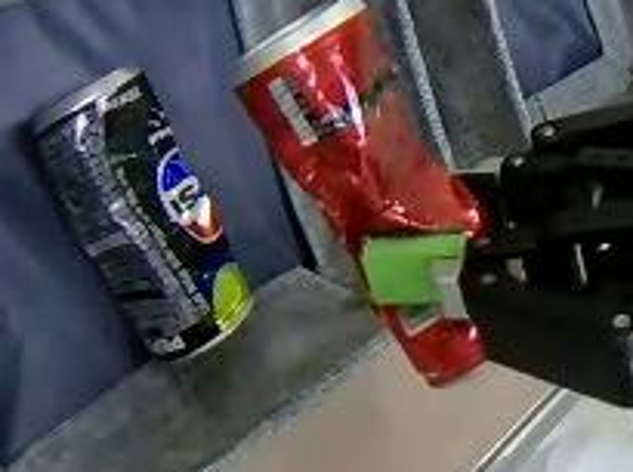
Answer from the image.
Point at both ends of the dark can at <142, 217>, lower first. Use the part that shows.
<212, 347> and <80, 84>
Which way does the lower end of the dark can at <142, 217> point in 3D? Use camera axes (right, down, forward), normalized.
(0.46, 0.85, 0.26)
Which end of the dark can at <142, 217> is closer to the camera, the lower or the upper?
Upper
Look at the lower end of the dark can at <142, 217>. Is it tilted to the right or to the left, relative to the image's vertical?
Right
